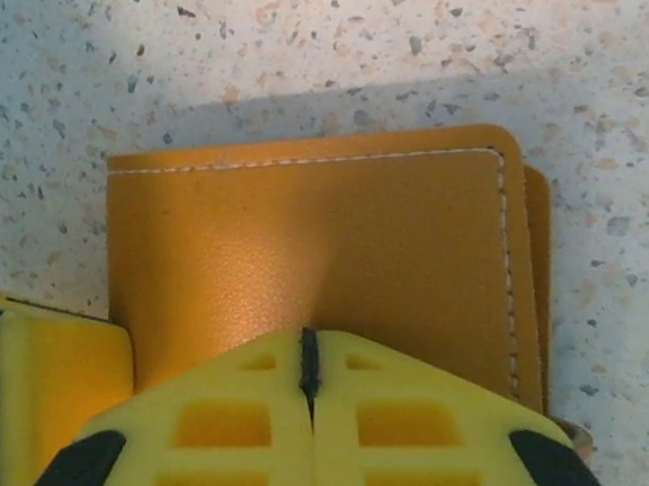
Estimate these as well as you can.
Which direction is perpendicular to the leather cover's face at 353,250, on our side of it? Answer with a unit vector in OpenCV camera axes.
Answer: (-0.27, 0.16, -0.95)
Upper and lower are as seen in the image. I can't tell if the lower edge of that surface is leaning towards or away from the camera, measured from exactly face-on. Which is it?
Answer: away from the camera
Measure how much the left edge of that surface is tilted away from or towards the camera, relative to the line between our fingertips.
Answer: 17 deg away from the camera
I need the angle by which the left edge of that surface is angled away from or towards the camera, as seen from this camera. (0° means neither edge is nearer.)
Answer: 13 deg away from the camera
